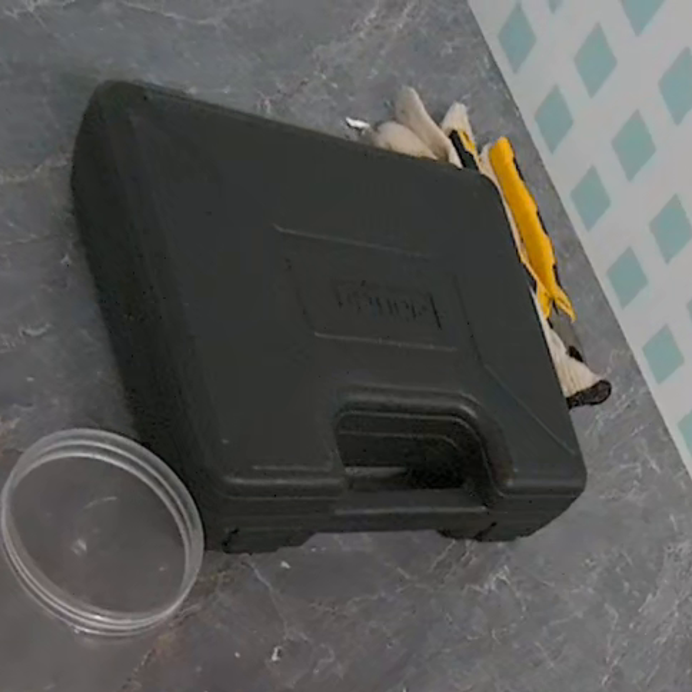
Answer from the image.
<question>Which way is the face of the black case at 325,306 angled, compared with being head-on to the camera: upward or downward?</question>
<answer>up</answer>
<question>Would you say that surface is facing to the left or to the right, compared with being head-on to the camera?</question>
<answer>right</answer>
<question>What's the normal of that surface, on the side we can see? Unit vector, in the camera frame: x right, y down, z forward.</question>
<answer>(0.47, -0.55, -0.69)</answer>
